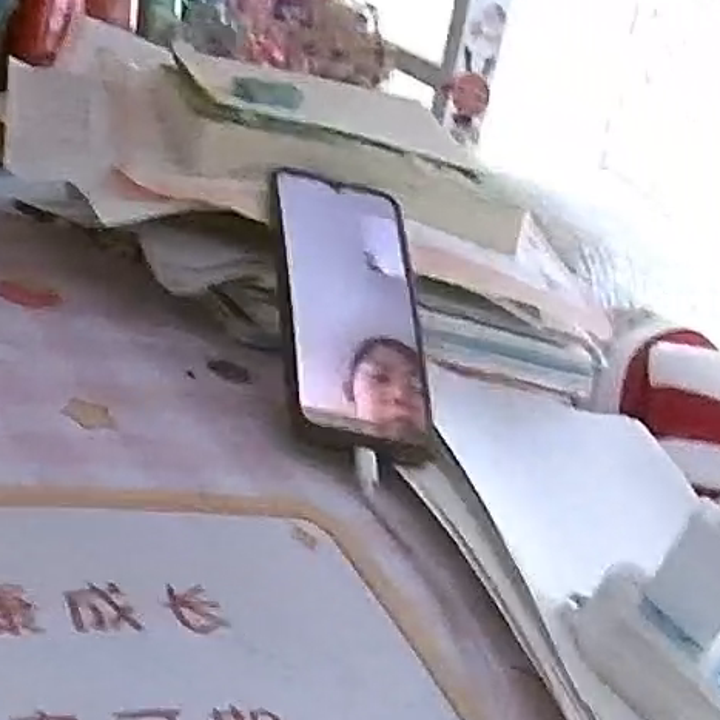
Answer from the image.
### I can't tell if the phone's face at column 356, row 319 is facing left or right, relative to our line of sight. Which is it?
right

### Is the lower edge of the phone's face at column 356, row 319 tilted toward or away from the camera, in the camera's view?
toward the camera

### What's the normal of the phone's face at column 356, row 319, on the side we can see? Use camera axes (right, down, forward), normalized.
x=0.38, y=-0.51, z=-0.78

